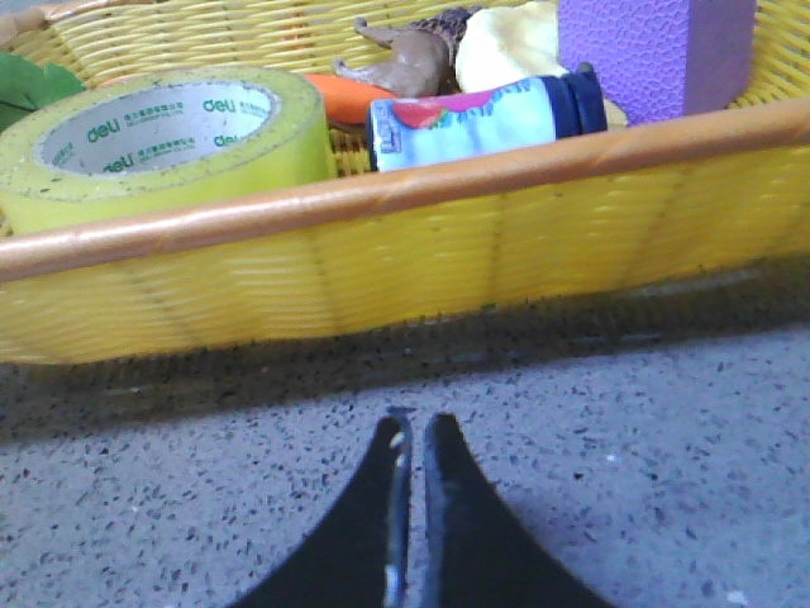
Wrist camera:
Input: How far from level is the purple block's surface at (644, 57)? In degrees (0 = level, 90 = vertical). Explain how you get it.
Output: Normal (right, down, forward): x=-0.71, y=0.50, z=-0.49
Up: x=-0.11, y=-0.75, z=-0.65
Result: 89°
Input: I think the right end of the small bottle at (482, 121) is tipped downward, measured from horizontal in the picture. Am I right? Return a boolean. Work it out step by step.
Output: Ends: right (604, 97); left (367, 144)
Result: False
